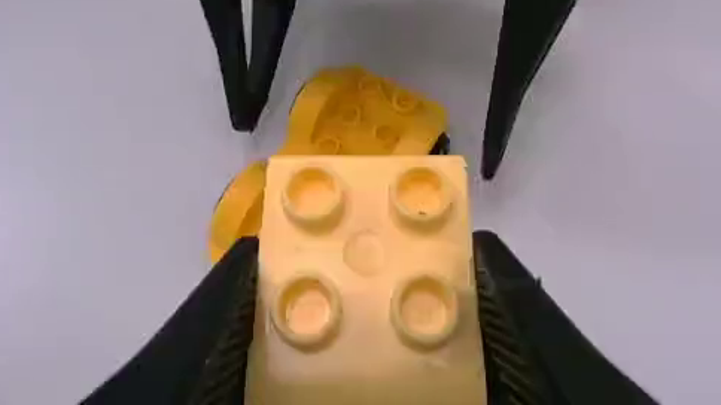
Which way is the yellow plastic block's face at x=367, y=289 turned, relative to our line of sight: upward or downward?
up

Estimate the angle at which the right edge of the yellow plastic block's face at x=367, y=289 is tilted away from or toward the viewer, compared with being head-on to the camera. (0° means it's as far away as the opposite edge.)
away by 1°

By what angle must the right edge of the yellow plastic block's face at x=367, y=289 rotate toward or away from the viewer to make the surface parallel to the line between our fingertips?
turn it toward the viewer by 2°

